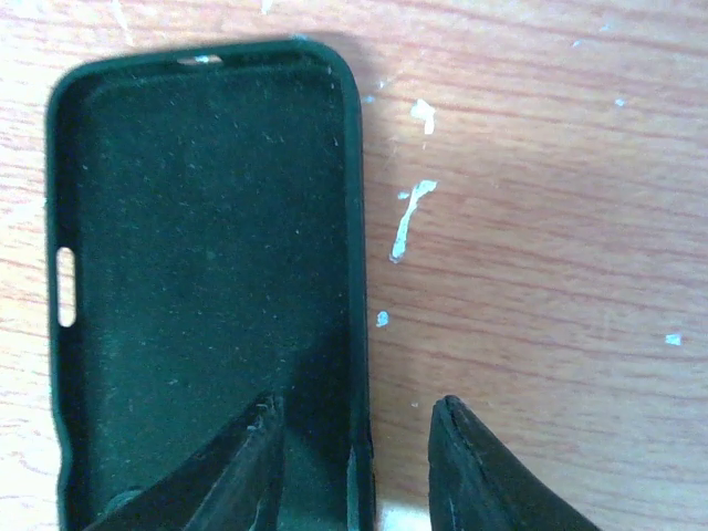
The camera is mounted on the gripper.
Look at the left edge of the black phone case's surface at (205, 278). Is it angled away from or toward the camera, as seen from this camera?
away
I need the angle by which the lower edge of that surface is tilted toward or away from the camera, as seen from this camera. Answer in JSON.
{"direction": "away", "degrees": 3}
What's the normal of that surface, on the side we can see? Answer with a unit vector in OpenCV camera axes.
[-0.14, 0.02, -0.99]
